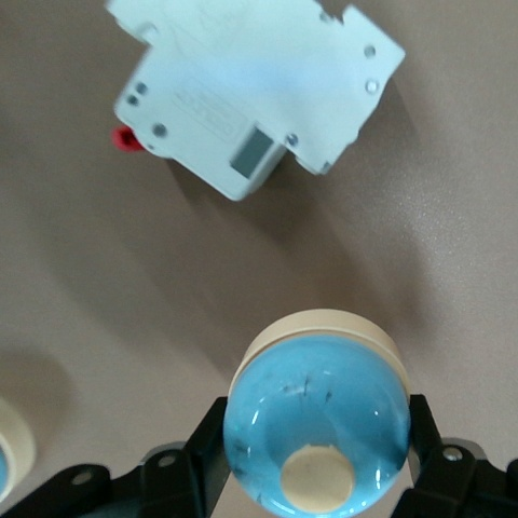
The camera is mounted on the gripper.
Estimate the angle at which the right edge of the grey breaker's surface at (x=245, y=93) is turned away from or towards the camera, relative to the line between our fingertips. 1 degree away
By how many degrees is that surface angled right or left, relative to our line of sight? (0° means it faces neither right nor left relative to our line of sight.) 12 degrees left
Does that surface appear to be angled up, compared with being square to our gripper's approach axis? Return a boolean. False
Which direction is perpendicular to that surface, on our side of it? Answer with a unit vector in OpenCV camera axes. [-0.18, 0.28, -0.94]
